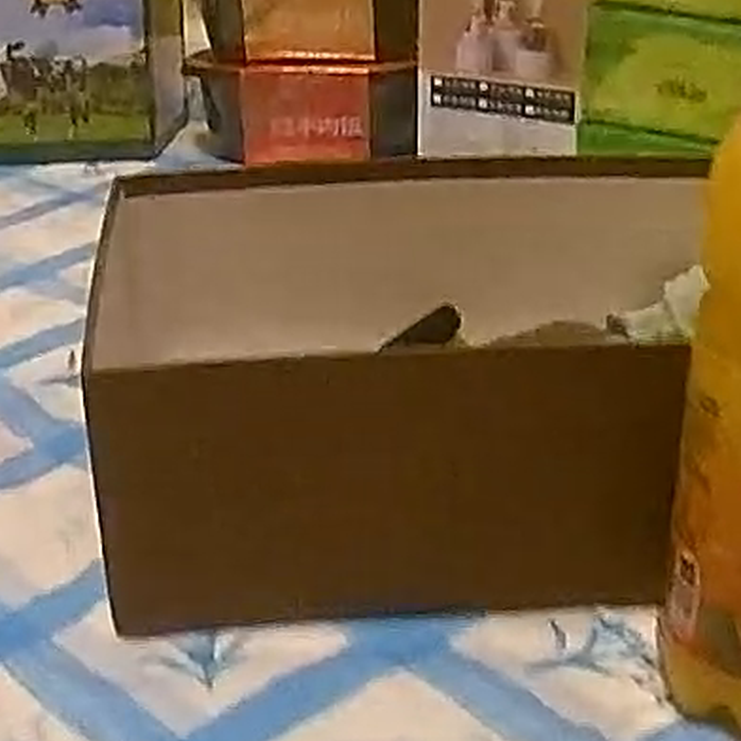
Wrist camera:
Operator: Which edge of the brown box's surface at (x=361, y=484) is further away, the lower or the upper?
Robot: Lower
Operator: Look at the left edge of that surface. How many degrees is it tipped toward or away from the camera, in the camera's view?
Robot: Toward by 5 degrees
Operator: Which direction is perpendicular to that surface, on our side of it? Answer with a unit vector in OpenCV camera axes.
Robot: x=0.08, y=0.43, z=-0.90
